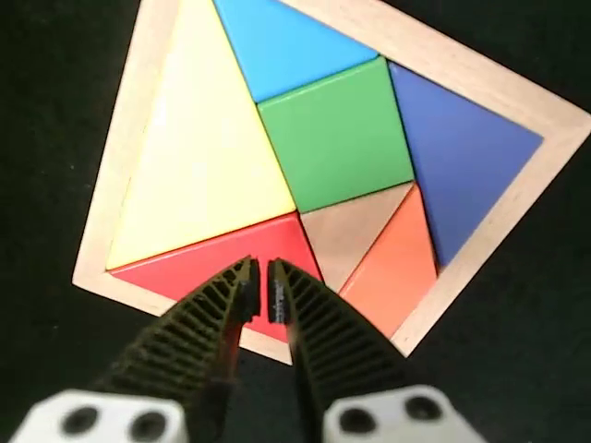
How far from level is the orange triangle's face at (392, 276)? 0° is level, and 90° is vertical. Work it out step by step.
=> Normal (right, down, forward): x=0.00, y=0.46, z=-0.89
Up: x=-0.01, y=0.48, z=-0.88
Result: 2 deg
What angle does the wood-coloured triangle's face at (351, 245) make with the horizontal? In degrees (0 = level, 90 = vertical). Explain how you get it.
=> Normal (right, down, forward): x=-0.02, y=0.43, z=-0.90
Up: x=-0.01, y=0.48, z=-0.88
Result: 3 deg
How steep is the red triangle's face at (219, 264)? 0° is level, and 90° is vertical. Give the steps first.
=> Normal (right, down, forward): x=-0.01, y=0.46, z=-0.89
Up: x=-0.01, y=0.48, z=-0.88
Result: 1 deg
